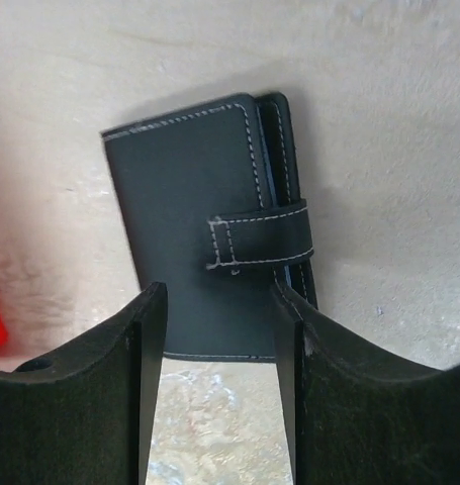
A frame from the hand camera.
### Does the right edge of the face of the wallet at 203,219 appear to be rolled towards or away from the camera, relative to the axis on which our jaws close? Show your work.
Normal (right, down, forward): [-0.39, 0.27, -0.88]
Line between the fingertips: [1.00, 0.00, 0.02]
Result: towards

